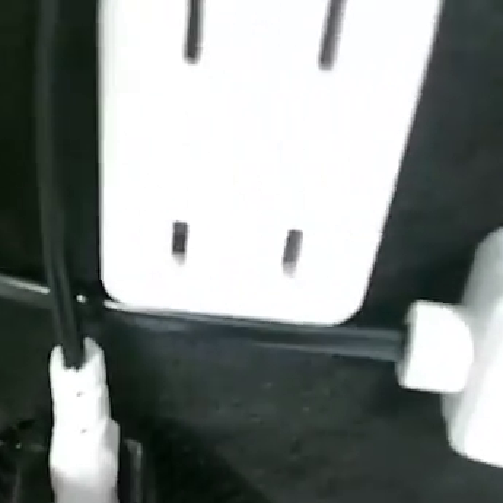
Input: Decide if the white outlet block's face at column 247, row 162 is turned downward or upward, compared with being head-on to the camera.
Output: Down
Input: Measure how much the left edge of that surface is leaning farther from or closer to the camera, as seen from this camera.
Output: Farther by 2°
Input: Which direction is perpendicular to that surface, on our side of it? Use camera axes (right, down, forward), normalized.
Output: [-0.03, 0.47, -0.88]
